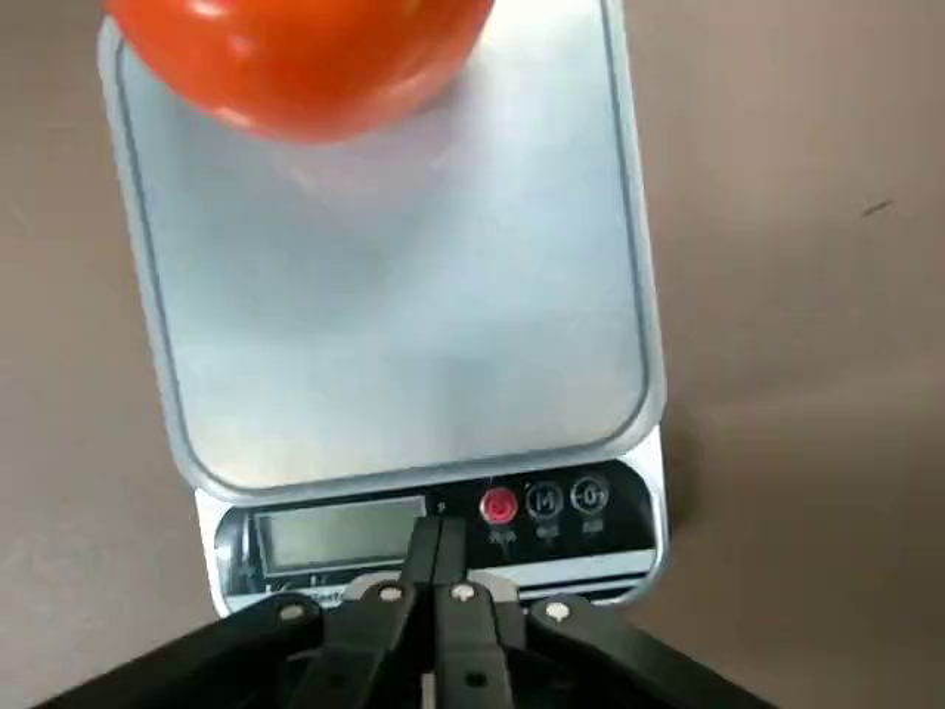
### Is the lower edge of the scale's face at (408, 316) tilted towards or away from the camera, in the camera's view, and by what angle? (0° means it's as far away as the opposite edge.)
0 degrees

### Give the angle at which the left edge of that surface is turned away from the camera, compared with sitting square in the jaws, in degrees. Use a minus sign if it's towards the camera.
-2

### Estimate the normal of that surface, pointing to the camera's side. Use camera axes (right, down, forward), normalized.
[0.01, 0.06, -1.00]

